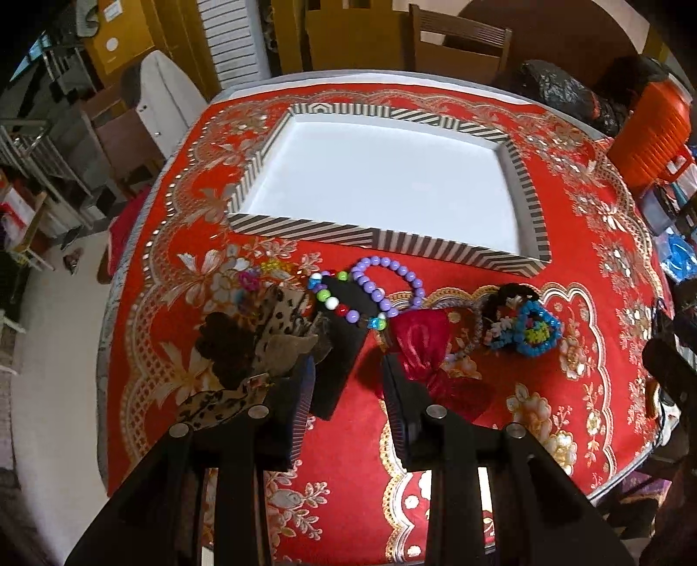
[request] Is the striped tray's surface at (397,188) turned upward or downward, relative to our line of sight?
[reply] upward
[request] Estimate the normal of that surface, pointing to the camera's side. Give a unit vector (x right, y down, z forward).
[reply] [-0.02, -0.42, -0.91]
